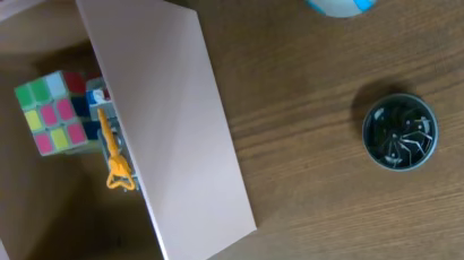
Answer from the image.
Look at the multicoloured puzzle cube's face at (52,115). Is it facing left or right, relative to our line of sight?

Left.

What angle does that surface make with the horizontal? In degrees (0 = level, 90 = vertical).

2°.

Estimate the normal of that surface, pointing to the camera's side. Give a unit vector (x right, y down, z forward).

x=-0.60, y=0.10, z=-0.80

